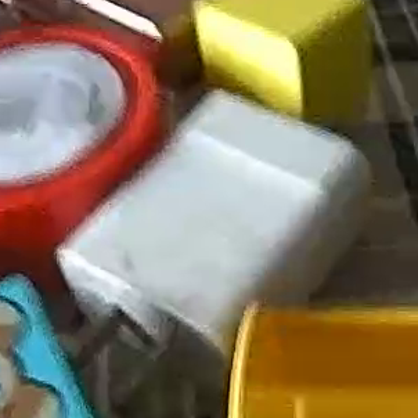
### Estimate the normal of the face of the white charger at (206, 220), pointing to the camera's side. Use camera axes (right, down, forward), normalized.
x=-0.11, y=-0.64, z=-0.76

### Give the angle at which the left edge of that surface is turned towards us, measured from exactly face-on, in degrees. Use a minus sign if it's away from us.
-9

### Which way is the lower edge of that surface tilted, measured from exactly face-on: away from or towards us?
towards

